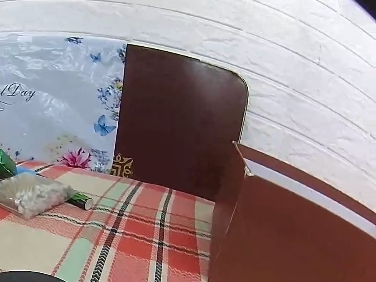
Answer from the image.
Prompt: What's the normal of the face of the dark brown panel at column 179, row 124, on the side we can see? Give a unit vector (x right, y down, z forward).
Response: x=0.07, y=0.02, z=-1.00

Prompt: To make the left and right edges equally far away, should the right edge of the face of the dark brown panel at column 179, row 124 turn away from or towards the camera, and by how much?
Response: turn it towards the camera by 3 degrees

